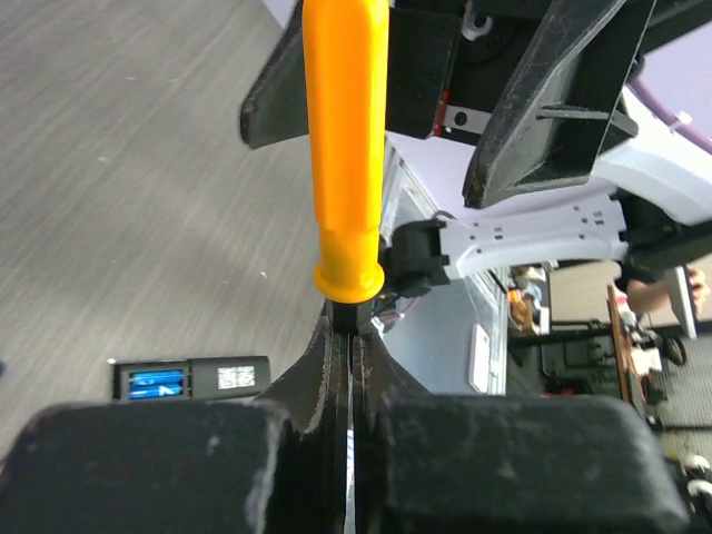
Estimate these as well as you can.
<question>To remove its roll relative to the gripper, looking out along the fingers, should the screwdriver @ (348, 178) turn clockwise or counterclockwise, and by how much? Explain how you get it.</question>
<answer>Ends: upper (344, 0); lower (351, 333)
Axis, lower to upper (right, down, forward): x=-0.01, y=-0.74, z=-0.67
Fingers: x=-0.01, y=-0.77, z=0.64
Result: turn it clockwise by 1 deg</answer>
